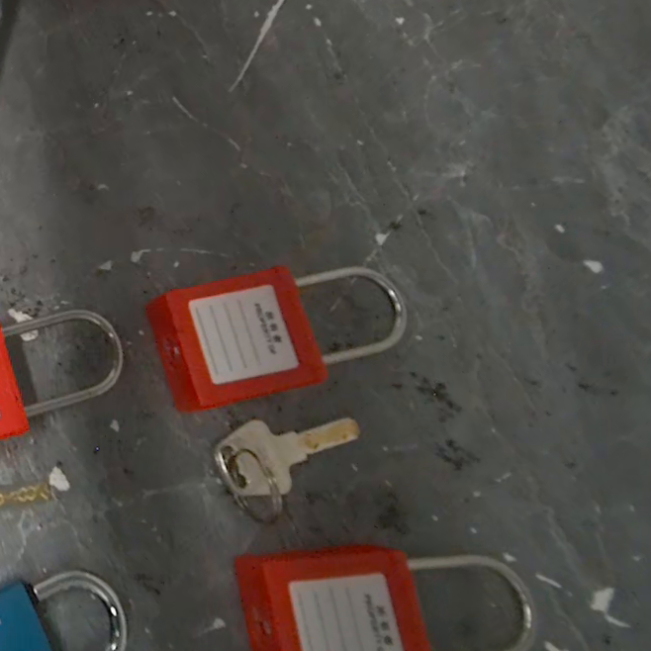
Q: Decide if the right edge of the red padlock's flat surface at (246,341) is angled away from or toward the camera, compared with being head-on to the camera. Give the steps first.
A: Normal (right, down, forward): [0.53, -0.19, -0.82]
Result: away from the camera
